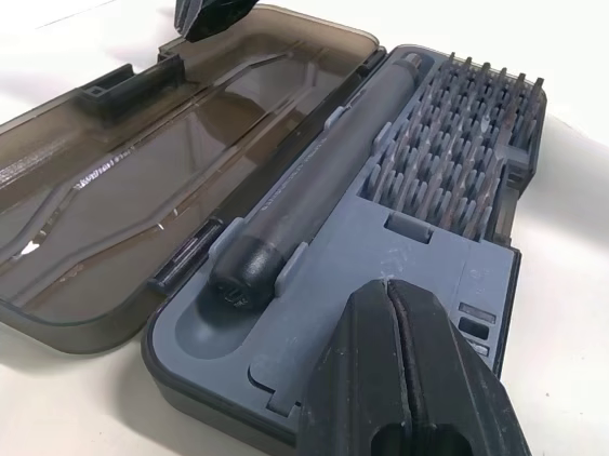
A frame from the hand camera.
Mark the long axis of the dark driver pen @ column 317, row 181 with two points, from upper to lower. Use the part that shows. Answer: column 415, row 53 and column 226, row 301
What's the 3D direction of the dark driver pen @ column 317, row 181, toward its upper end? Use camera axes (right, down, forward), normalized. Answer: (0.42, -0.60, 0.67)
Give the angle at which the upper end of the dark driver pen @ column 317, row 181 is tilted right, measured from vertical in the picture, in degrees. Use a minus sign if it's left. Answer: 37
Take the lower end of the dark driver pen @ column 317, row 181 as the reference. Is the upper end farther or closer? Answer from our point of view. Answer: farther
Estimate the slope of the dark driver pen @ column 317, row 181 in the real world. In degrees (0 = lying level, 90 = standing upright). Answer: 2°
